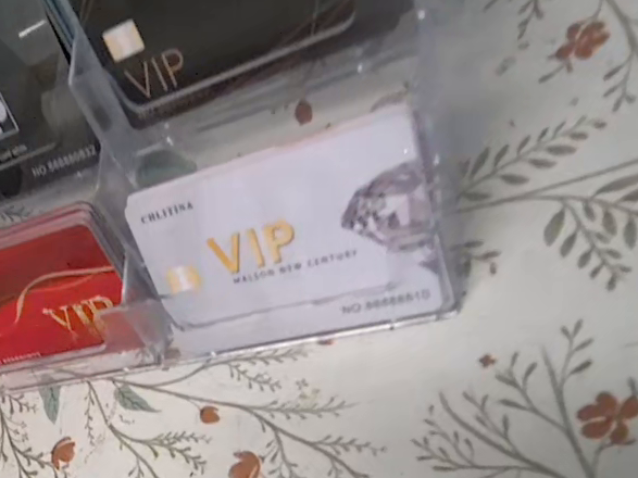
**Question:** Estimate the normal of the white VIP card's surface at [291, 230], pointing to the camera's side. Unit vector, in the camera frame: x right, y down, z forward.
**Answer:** (-0.16, 0.37, -0.92)

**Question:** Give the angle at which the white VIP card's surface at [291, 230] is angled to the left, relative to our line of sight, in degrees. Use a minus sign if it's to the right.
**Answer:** 12

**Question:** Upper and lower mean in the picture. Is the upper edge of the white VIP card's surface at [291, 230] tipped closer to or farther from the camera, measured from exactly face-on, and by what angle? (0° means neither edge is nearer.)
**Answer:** Closer by 22°

